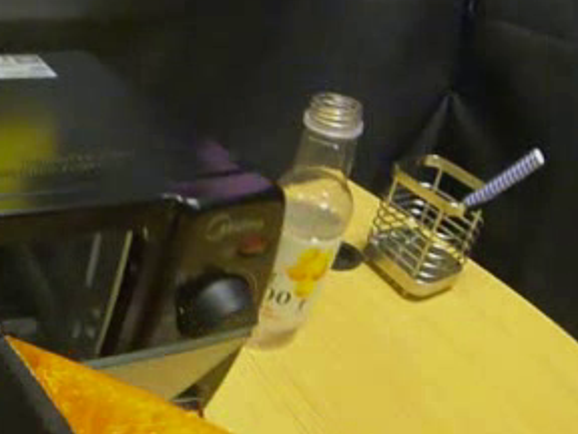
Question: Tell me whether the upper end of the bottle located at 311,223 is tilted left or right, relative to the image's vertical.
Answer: right

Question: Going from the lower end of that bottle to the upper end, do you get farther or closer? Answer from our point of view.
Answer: closer

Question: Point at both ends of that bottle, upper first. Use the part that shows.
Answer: 337,93 and 269,348

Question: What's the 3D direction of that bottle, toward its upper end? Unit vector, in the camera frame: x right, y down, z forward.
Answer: (0.20, -0.93, -0.31)

